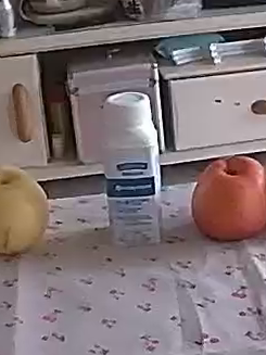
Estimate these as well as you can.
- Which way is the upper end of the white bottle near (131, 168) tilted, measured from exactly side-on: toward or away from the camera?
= toward the camera
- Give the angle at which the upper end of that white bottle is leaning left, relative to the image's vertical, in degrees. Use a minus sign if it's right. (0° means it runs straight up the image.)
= 3
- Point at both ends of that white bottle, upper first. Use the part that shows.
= (127, 91) and (136, 245)
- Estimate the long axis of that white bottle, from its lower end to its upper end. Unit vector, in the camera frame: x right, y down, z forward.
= (-0.05, -0.95, -0.31)
